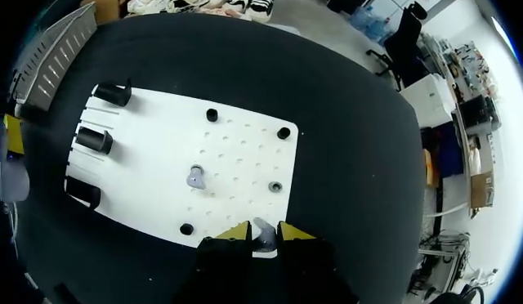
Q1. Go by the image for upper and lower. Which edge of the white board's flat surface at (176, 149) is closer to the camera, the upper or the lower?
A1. The lower edge.

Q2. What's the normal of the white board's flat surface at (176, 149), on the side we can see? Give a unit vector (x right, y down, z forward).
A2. x=0.24, y=-0.22, z=-0.95

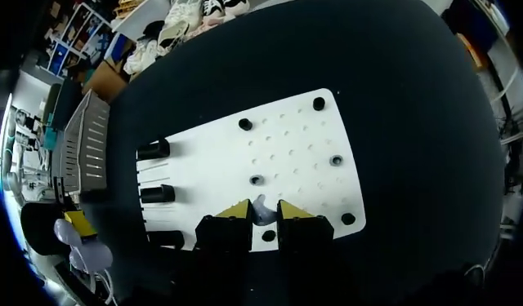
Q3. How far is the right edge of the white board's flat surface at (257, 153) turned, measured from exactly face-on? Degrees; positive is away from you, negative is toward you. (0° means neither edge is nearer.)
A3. -16

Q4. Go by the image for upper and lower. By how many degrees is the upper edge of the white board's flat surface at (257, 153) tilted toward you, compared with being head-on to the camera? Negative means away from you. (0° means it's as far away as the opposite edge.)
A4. -7

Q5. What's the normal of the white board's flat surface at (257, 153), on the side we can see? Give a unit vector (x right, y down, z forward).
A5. x=-0.25, y=-0.12, z=-0.96

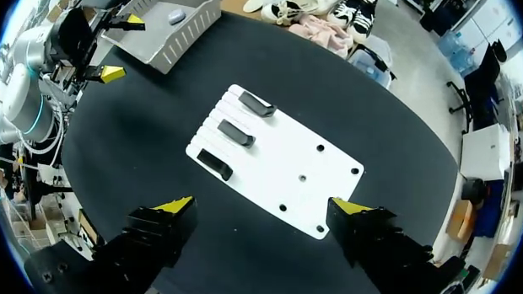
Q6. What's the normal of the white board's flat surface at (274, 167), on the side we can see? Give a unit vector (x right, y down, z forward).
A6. x=-0.02, y=-0.13, z=-0.99

